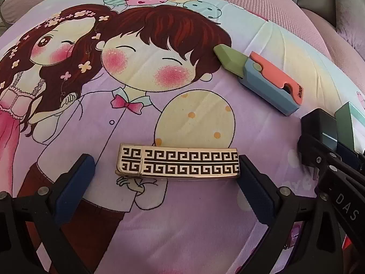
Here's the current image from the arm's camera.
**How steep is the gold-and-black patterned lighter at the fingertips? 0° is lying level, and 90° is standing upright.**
1°.

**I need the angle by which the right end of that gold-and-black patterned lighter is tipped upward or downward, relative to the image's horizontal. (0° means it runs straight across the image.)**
2° downward.

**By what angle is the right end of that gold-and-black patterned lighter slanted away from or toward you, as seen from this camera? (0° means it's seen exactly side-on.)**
9° away from me.

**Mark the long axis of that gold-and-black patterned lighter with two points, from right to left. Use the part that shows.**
x=239, y=163 and x=116, y=159

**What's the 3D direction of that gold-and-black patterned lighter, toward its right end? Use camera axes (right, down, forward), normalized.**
(0.99, 0.05, 0.16)

